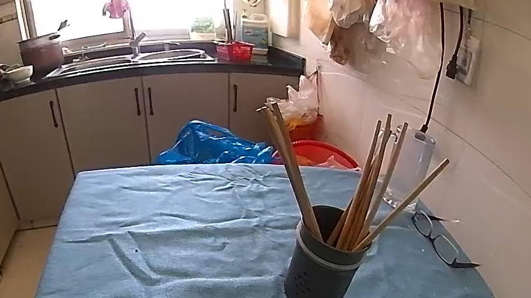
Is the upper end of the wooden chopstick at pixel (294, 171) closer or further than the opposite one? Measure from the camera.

closer

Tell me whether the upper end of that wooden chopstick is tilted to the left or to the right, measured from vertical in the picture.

left

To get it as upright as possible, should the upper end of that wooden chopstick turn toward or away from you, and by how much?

turn it 1 degree toward me

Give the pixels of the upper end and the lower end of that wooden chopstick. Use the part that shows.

(268, 102) and (314, 243)

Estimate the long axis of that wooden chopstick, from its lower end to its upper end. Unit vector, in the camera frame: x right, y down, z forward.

x=-0.32, y=-0.91, z=-0.27

